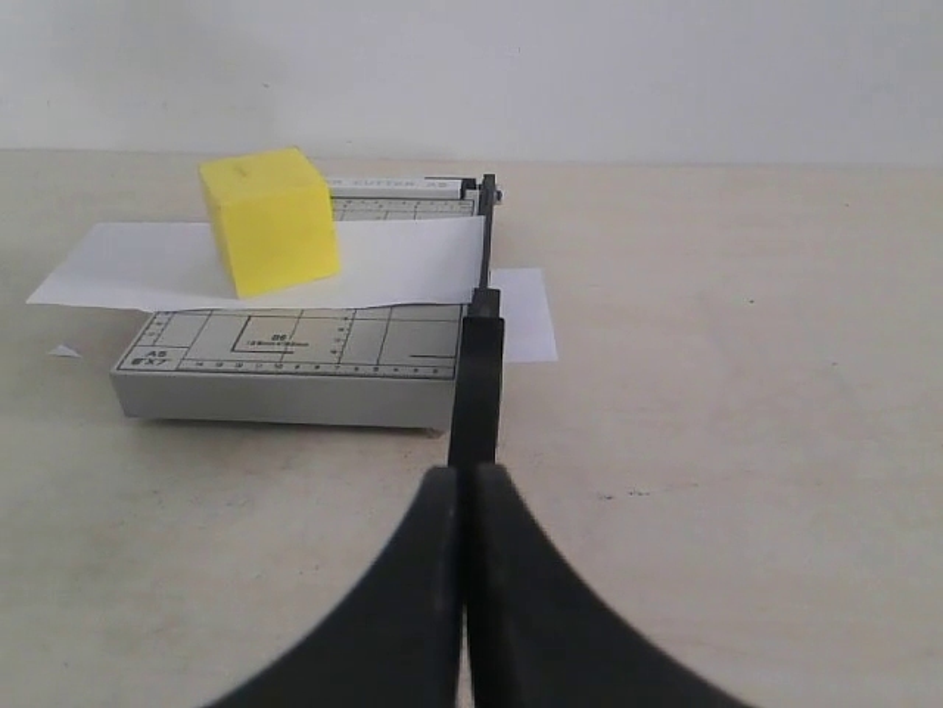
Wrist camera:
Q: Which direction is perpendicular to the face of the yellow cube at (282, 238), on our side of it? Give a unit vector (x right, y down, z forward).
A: [0.46, 0.54, -0.71]
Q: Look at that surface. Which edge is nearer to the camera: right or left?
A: left
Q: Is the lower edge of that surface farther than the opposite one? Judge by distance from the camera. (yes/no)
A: yes
